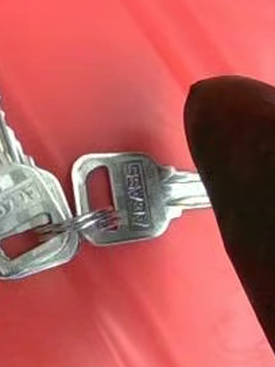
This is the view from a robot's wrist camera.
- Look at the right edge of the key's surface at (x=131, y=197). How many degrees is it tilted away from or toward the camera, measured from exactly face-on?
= 17 degrees away from the camera
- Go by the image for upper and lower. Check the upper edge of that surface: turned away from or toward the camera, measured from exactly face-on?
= Away from the camera
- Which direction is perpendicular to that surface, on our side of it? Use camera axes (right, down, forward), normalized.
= [0.30, -0.18, -0.94]
